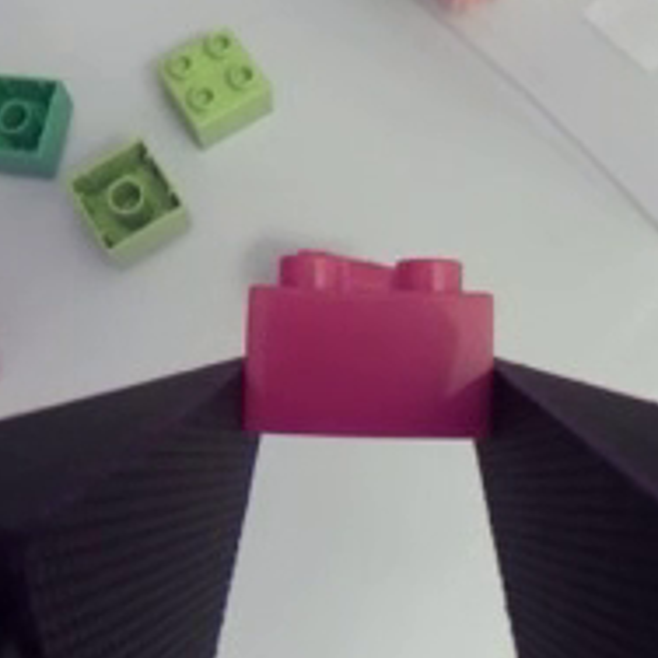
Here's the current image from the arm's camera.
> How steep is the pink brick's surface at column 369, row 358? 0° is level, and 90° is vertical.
26°
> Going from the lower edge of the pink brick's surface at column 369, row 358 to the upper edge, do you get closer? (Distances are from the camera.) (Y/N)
Y
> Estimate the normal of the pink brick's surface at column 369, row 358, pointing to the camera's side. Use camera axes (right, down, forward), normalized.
(-0.01, 0.24, -0.97)
